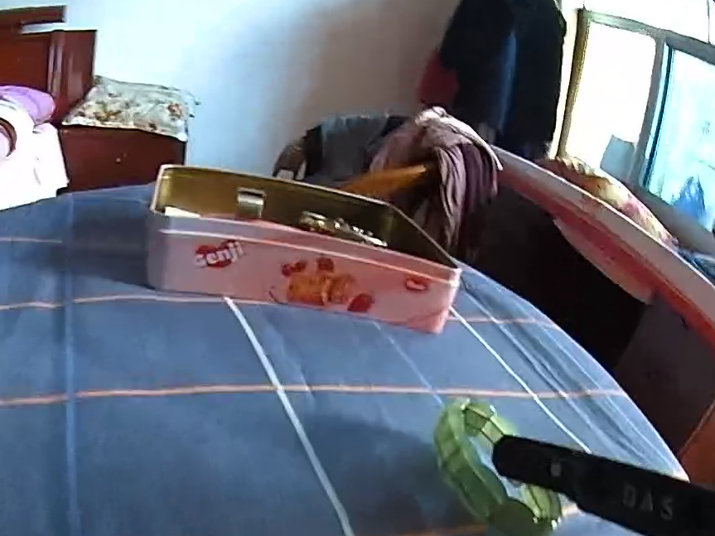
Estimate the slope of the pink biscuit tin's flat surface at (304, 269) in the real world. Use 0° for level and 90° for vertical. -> 90°
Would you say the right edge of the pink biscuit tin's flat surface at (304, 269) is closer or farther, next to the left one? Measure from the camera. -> farther
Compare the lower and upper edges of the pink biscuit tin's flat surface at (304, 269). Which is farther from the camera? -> the lower edge
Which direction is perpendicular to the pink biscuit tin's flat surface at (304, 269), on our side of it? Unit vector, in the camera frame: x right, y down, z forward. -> x=0.28, y=0.34, z=-0.90
